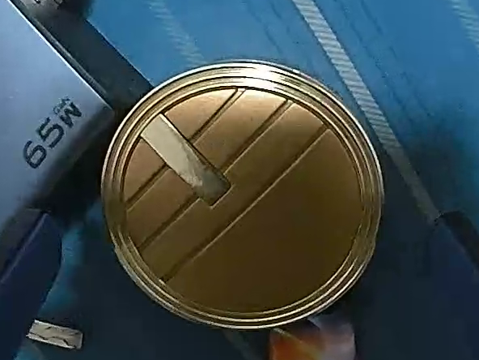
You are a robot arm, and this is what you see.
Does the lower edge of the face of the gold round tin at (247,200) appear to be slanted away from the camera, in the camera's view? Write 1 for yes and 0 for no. 1
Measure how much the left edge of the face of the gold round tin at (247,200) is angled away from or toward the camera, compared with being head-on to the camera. Away by 4°.
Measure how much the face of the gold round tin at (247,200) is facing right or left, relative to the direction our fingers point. Left by 5°.
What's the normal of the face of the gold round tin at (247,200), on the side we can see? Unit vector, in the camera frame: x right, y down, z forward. x=-0.08, y=0.26, z=-0.96
